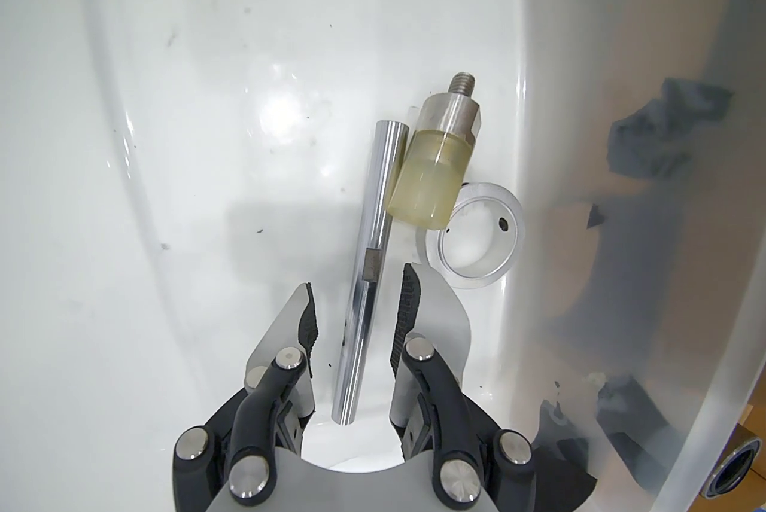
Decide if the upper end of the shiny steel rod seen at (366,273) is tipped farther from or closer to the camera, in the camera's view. closer
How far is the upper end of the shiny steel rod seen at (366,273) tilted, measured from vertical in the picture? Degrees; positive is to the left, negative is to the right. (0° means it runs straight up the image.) -10
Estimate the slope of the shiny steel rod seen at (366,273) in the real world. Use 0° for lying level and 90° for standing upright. 1°
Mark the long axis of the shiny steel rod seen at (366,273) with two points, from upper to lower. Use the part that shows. (390,120) and (340,424)
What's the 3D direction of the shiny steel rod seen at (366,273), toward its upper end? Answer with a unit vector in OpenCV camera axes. (0.17, -0.97, -0.19)
